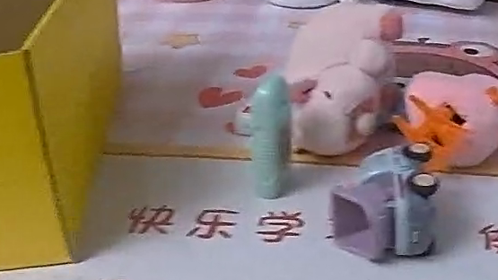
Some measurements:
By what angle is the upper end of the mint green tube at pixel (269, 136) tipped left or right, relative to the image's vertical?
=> left by 1°
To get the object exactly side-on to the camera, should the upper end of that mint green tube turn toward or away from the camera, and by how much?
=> turn it away from the camera by 26°
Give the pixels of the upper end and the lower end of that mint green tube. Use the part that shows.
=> (269, 73) and (272, 198)
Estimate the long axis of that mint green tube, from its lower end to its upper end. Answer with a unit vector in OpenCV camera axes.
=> (-0.05, -0.90, -0.43)
